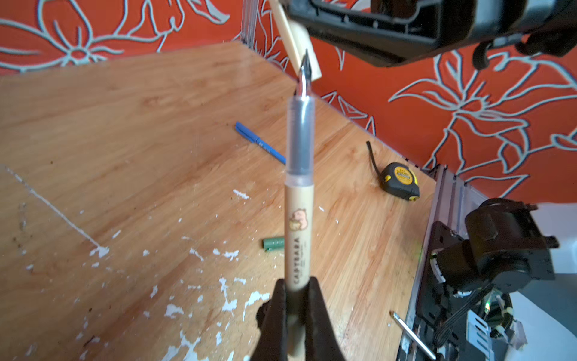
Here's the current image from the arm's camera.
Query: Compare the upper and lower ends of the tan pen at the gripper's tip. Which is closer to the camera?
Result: upper
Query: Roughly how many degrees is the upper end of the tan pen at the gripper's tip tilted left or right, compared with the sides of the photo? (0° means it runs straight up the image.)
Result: right by 1 deg
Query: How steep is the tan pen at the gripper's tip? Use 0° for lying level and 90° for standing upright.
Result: 46 deg
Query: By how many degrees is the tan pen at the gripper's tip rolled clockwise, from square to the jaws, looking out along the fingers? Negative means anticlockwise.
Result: 2
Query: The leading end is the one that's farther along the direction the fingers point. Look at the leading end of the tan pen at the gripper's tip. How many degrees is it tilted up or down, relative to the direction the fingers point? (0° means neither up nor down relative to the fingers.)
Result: up by 71 deg
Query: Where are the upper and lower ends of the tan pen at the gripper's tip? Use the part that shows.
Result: 303,53 and 295,356
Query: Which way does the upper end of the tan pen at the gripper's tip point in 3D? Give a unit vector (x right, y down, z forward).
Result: [0.02, -0.99, -0.16]
